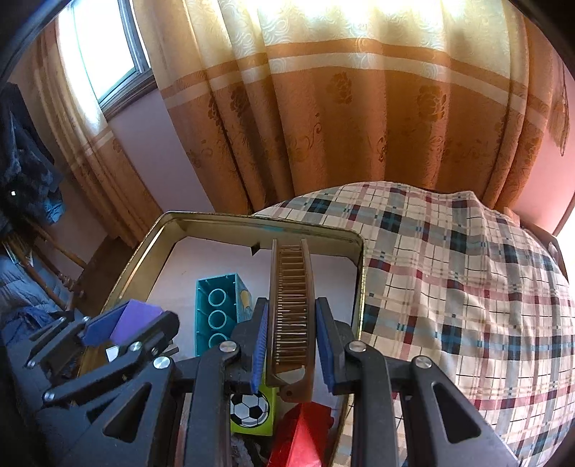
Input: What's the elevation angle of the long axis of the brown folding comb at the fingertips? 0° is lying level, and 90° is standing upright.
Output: 0 degrees
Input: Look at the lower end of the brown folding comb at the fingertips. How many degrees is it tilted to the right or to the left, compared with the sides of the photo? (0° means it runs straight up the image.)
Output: to the left by 1 degree
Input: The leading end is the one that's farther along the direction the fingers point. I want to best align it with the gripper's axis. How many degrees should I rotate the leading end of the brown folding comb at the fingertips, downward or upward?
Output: turn it downward by 39 degrees
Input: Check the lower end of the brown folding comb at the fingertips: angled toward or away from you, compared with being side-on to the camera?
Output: toward me
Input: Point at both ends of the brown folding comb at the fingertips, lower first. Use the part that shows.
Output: (x=289, y=402) and (x=292, y=239)
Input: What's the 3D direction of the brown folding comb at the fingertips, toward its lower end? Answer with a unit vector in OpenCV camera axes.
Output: [-0.02, 0.77, -0.64]
